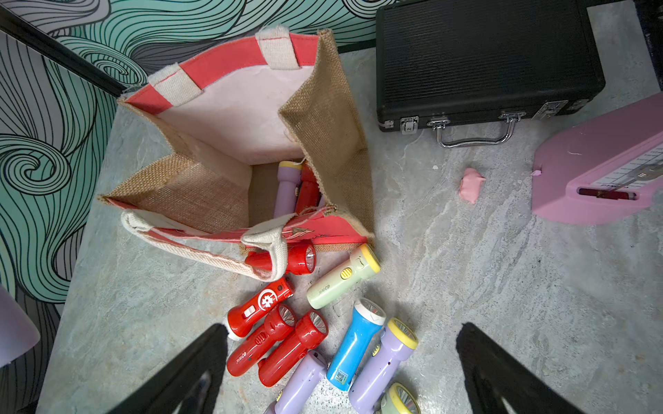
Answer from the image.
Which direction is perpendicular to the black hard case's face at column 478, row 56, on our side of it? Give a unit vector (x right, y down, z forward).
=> x=-0.24, y=-0.23, z=-0.94
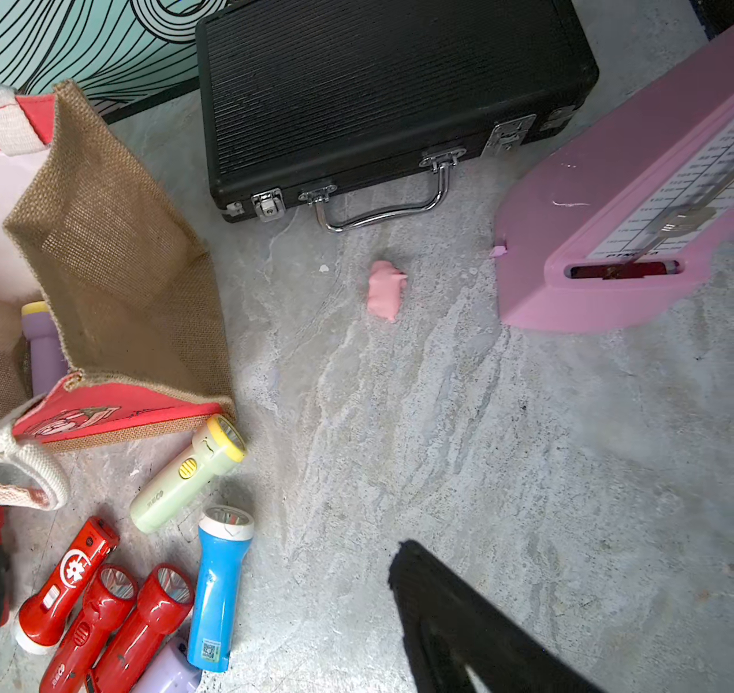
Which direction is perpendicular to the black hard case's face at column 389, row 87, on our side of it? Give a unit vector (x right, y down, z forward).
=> x=0.08, y=-0.21, z=-0.97
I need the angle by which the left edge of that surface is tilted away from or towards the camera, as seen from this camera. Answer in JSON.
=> {"direction": "towards", "degrees": 3}
